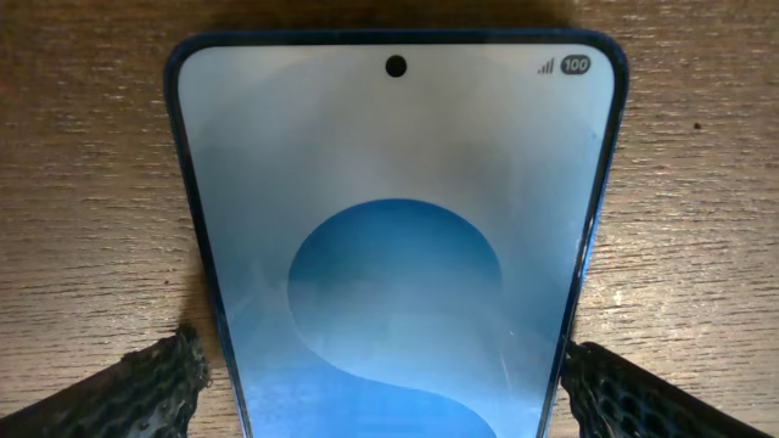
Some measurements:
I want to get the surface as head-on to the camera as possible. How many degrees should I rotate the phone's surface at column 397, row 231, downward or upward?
turn it up by 26 degrees

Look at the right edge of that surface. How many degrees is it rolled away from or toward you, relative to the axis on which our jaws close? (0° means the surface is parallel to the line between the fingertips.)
away by 1 degree

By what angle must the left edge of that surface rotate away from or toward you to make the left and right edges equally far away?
turn it away from me by 2 degrees

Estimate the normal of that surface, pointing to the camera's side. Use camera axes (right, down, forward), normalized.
x=0.01, y=0.41, z=-0.91

